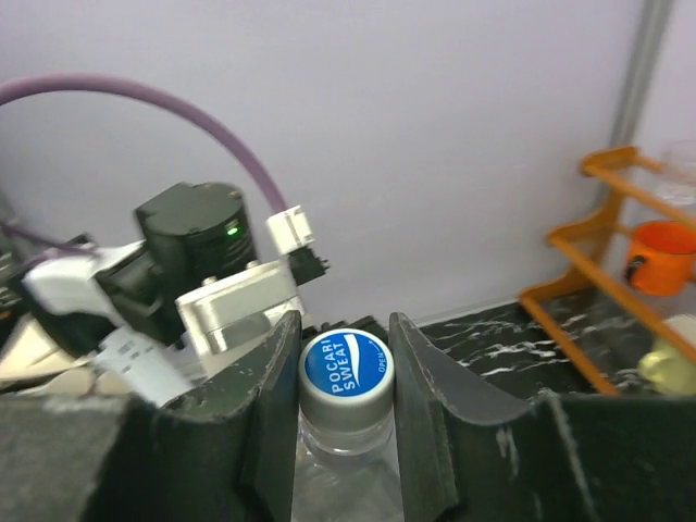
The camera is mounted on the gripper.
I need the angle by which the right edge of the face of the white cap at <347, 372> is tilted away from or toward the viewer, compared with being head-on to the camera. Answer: toward by 2°
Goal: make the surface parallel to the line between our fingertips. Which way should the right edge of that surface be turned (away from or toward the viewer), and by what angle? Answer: 0°
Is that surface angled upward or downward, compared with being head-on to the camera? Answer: up
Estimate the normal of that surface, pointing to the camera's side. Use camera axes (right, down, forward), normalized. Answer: [-0.02, -0.71, -0.70]
